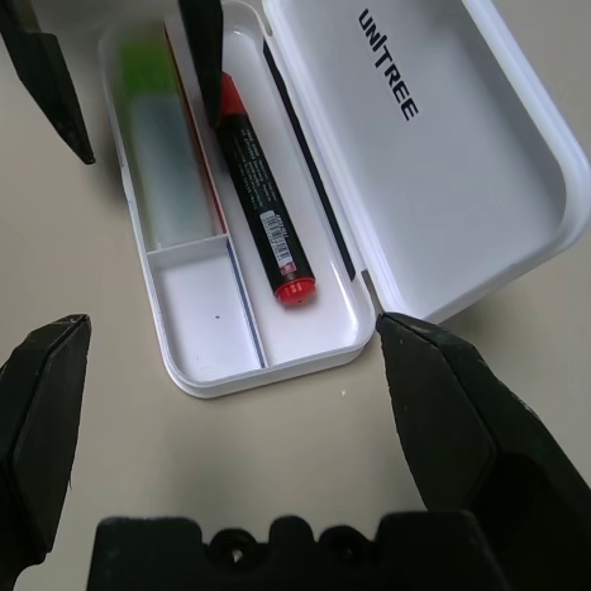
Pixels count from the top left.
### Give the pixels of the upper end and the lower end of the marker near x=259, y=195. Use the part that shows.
x=215, y=77 and x=300, y=305

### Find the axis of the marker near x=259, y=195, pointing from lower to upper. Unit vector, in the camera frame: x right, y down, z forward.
[-0.33, -0.90, 0.30]

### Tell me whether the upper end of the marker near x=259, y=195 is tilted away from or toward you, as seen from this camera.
away

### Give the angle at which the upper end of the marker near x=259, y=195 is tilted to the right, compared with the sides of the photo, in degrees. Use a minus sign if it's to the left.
-21

